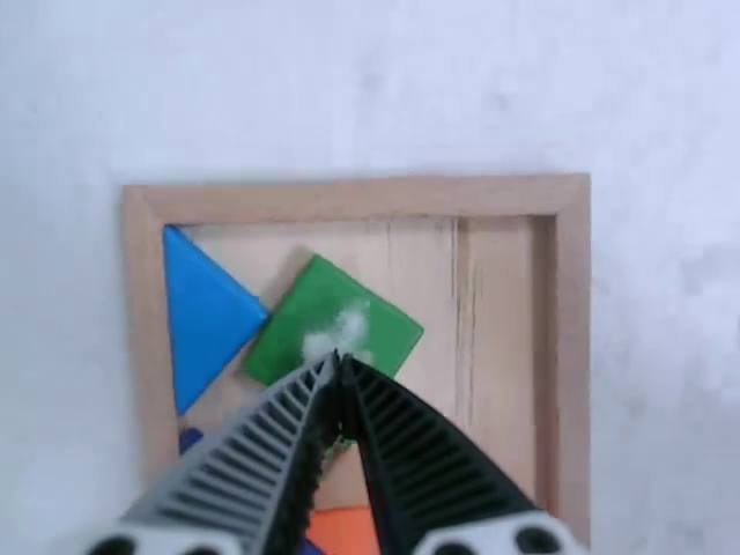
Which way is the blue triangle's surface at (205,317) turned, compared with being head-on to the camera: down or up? down
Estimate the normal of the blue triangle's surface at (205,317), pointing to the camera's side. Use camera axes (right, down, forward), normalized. (0.07, 0.12, -0.99)
